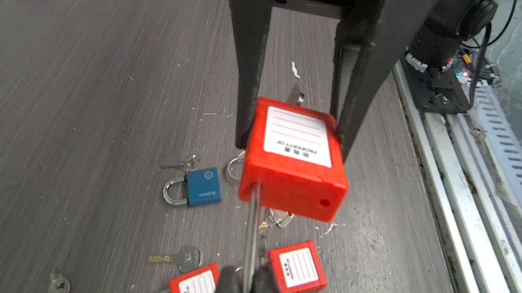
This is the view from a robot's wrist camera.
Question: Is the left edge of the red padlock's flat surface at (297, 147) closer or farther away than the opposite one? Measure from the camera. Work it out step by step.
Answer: Normal (right, down, forward): (0.23, -0.73, -0.64)
Result: closer

